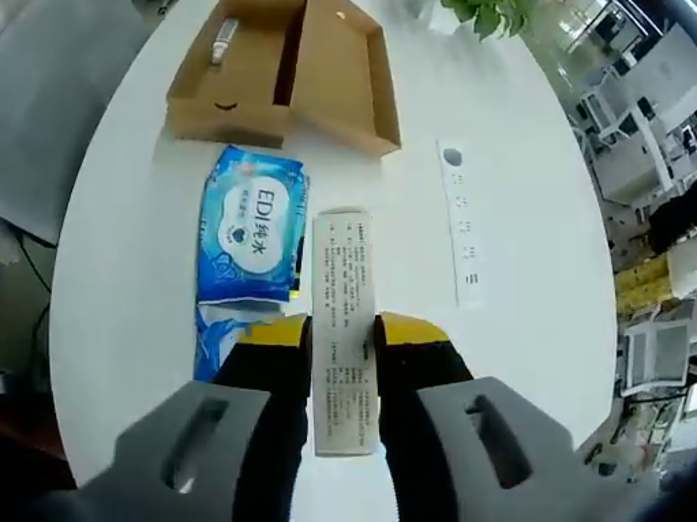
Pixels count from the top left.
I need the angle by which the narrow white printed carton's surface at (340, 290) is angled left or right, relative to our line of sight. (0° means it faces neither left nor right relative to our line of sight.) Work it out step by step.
Normal (right, down, forward): (0.04, -0.28, -0.96)
Result: right by 1°
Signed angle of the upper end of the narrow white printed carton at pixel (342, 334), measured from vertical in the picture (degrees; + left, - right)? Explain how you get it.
Ends: upper (341, 209); lower (343, 456)
Result: 0
